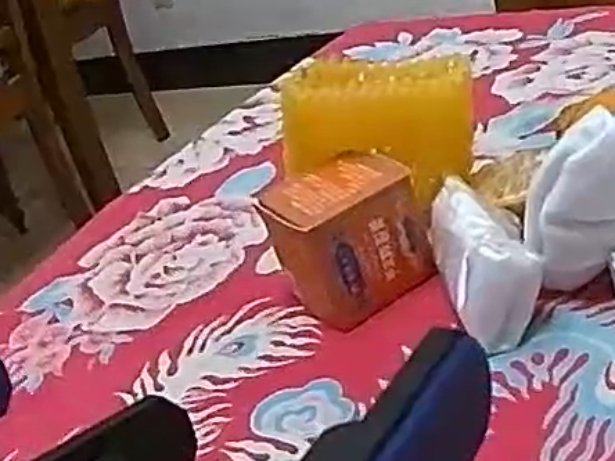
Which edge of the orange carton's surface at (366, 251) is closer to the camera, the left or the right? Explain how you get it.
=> Normal (right, down, forward): (0.43, 0.26, -0.86)
Result: The left edge.
